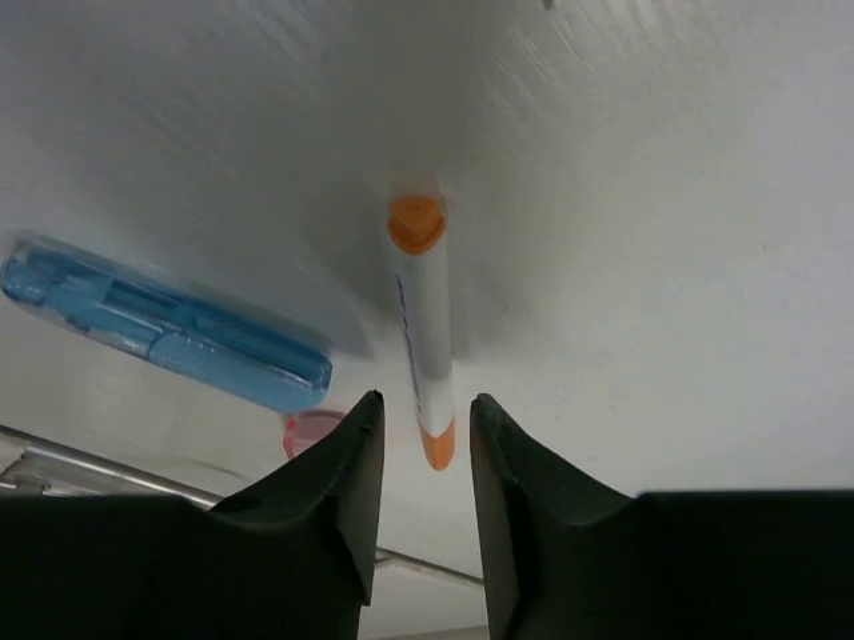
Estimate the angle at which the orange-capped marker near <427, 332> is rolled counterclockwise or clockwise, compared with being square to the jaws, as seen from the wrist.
counterclockwise by 3°
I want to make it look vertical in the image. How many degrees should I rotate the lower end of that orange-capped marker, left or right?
turn it left by 6°
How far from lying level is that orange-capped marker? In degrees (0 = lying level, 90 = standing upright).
0°
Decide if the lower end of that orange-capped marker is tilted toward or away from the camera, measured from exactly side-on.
away from the camera
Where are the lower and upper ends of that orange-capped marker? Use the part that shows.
<441, 469> and <414, 196>
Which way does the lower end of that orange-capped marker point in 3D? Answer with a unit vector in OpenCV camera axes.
x=0.06, y=0.63, z=0.78
